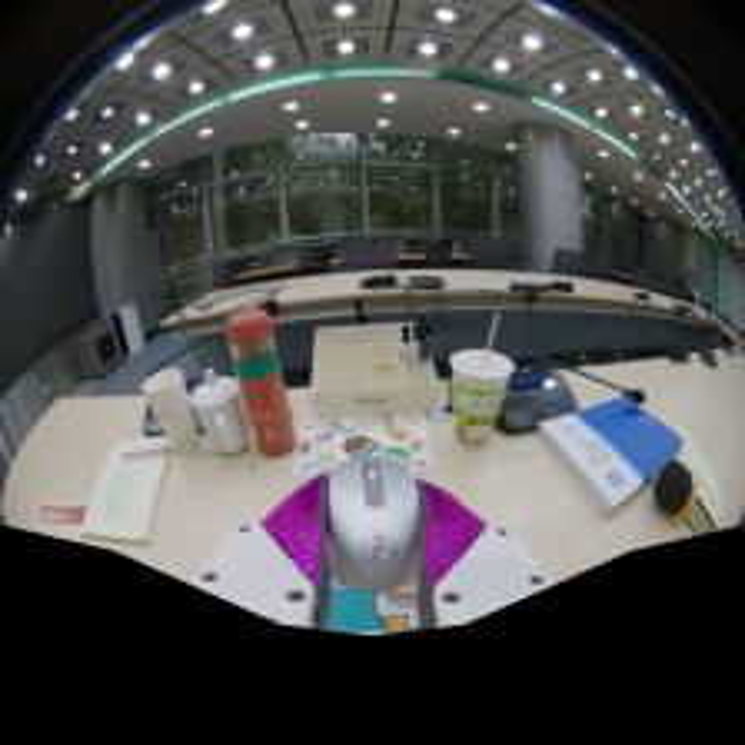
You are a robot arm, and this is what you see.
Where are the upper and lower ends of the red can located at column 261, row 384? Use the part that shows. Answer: column 244, row 311 and column 281, row 456
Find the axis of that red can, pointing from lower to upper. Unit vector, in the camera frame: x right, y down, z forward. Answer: [-0.09, -0.91, -0.40]
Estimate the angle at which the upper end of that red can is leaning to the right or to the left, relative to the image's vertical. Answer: 14 degrees left.
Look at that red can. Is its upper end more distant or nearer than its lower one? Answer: Nearer.
